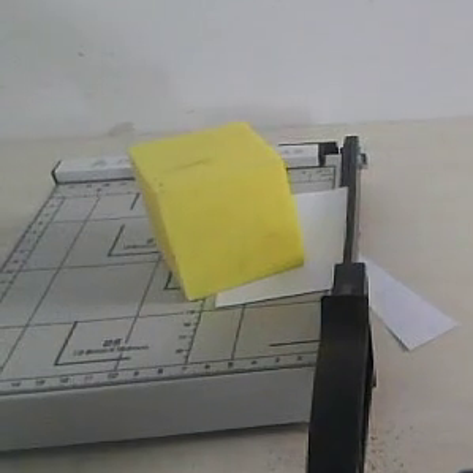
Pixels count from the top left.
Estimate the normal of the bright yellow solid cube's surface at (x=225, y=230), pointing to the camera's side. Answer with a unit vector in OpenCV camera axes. [0.29, 0.41, -0.86]
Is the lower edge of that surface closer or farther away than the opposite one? Farther away
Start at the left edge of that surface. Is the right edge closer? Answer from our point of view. No
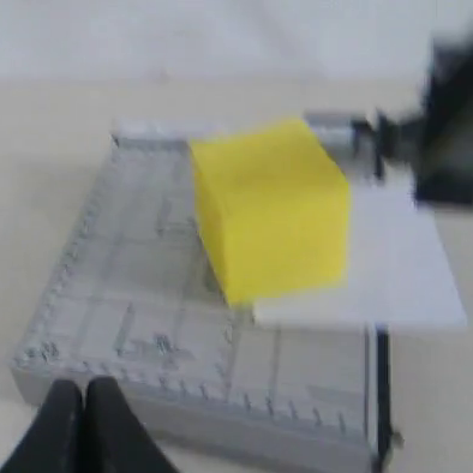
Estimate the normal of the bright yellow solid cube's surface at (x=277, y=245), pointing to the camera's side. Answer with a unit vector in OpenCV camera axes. [0.28, 0.60, -0.75]
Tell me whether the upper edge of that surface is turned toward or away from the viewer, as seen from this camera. Toward
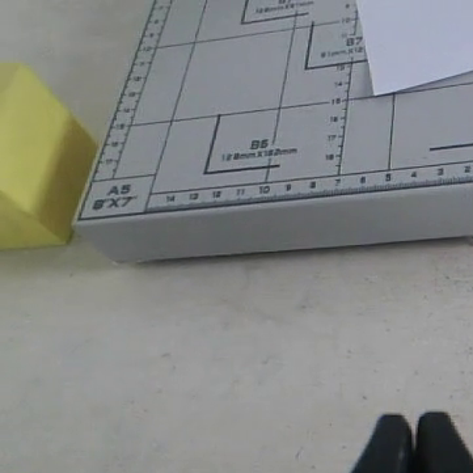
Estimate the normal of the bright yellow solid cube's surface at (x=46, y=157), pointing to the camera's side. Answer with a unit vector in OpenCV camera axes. [0.86, -0.09, -0.50]
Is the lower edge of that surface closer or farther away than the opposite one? Closer
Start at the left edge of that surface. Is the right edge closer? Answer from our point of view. No
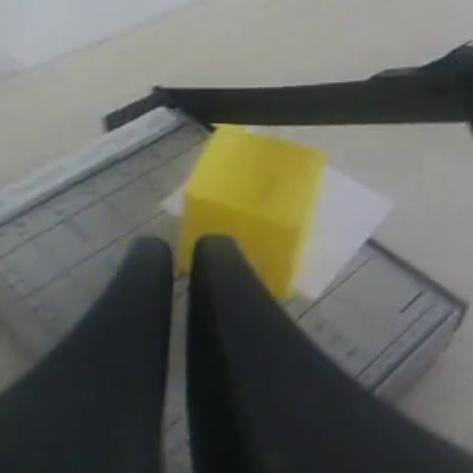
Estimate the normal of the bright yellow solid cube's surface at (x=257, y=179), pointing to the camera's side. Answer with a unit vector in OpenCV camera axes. [0.05, -0.64, -0.76]
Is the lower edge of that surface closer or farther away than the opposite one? Closer
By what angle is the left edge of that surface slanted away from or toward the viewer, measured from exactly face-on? Toward by 5°
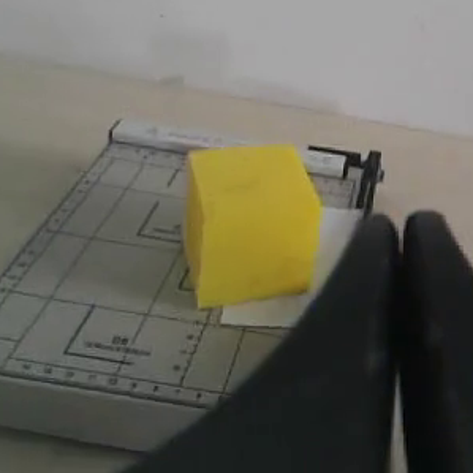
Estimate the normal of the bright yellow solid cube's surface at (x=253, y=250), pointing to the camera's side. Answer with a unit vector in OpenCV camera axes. [0.20, 0.61, -0.77]
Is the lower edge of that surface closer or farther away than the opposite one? Farther away
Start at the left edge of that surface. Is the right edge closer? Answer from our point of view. No
